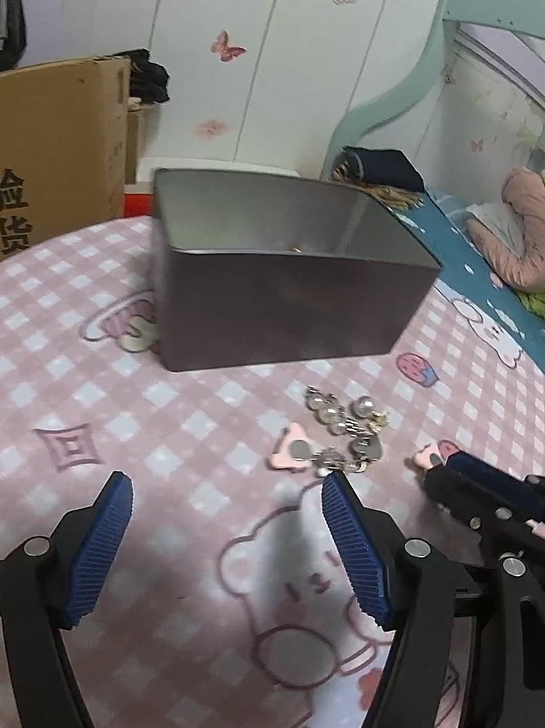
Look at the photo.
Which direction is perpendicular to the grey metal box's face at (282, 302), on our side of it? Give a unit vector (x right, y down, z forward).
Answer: [0.30, 0.77, -0.57]
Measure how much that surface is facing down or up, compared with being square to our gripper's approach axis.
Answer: 40° down.
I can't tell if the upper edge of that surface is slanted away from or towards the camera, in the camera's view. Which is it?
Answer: Towards the camera.
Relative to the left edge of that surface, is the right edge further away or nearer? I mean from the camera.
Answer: Further away.
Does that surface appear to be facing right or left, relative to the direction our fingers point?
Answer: Right.
